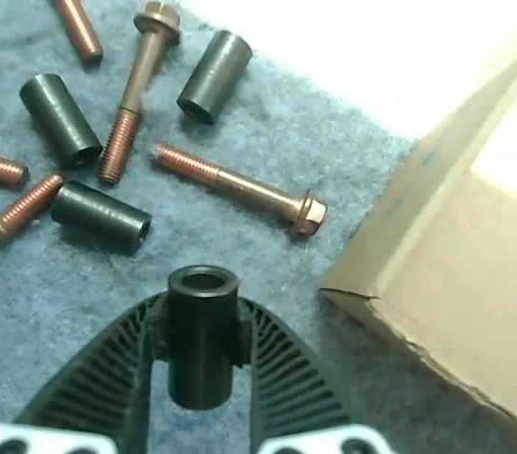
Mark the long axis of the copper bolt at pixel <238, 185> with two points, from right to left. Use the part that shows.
<323, 220> and <152, 150>
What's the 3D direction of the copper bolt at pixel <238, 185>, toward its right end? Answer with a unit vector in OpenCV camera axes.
x=0.92, y=0.38, z=0.01
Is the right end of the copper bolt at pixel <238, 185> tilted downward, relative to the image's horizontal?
Yes.
